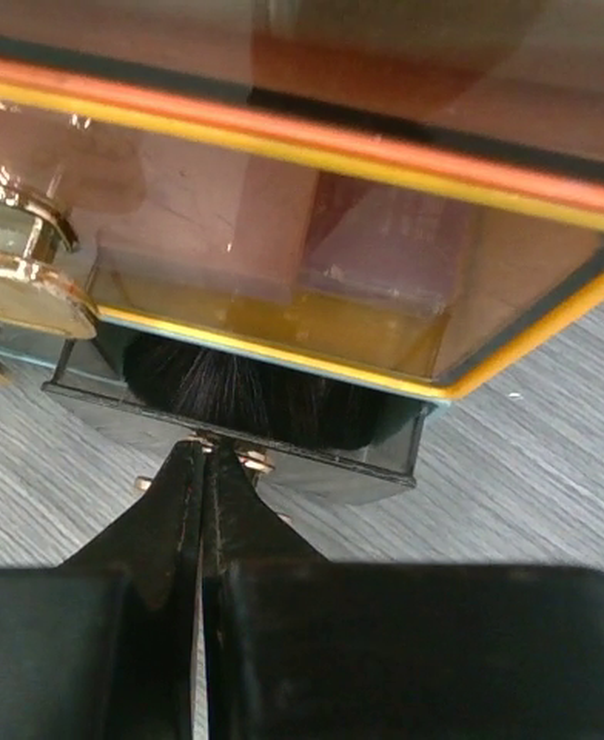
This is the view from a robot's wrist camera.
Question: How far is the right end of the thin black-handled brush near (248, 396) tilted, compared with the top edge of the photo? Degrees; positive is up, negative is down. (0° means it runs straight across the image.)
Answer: -15

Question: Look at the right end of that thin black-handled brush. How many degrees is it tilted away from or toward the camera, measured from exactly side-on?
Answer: 0°

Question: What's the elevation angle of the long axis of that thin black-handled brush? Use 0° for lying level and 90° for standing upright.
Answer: 3°

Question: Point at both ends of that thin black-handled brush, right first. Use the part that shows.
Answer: (378, 432) and (121, 362)

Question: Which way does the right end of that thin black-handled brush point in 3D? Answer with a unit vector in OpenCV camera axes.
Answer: (0.96, 0.26, 0.06)

